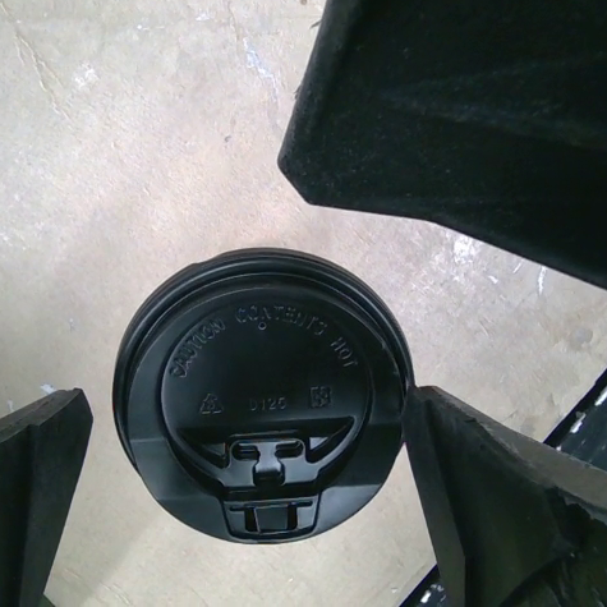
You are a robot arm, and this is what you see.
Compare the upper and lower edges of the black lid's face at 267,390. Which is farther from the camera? the lower edge
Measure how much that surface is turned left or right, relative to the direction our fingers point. right by 3°
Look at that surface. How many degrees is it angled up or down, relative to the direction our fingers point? up by 33°
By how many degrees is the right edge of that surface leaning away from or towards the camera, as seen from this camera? away from the camera by 2°
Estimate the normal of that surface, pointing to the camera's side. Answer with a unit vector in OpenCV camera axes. [0.10, 0.24, -0.97]
